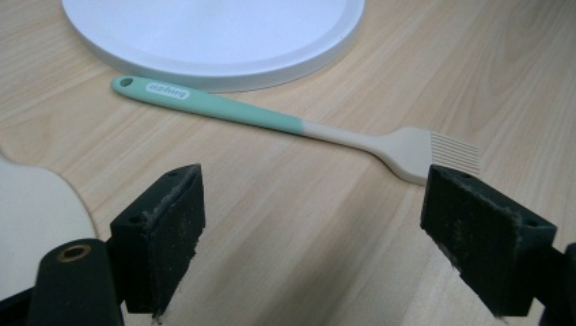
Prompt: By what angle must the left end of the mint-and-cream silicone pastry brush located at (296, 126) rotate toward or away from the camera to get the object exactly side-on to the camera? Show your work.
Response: Ends: left (111, 82); right (479, 170)
Axis, right to left (right, down, forward): x=-0.97, y=-0.24, z=0.05
Result: Turn it 4° toward the camera

